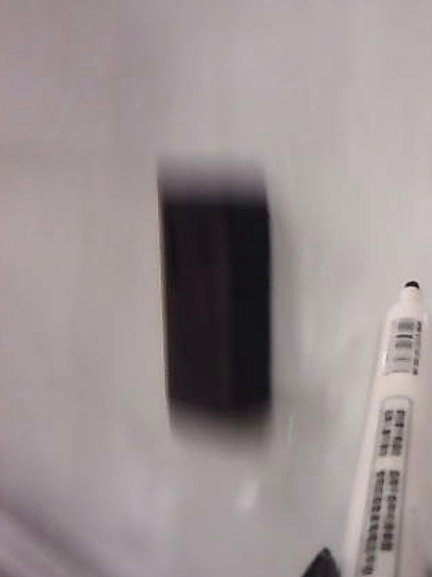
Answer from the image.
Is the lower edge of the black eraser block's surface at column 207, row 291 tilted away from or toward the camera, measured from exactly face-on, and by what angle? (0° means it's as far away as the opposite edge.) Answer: away by 7 degrees
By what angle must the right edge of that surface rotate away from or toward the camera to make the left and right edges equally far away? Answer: turn it away from the camera by 46 degrees
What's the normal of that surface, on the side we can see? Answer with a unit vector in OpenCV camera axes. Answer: (-0.71, 0.08, -0.70)
